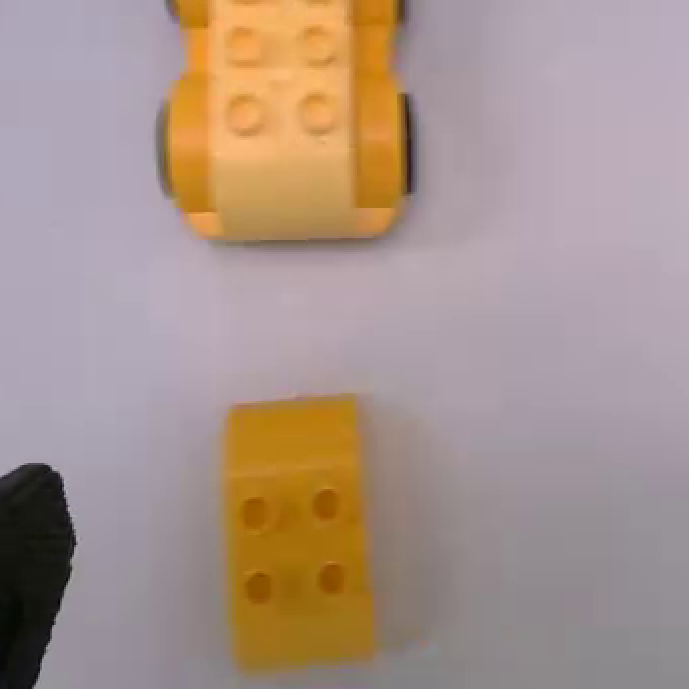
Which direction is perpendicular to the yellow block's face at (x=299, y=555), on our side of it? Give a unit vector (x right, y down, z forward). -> [0.04, 0.05, -1.00]
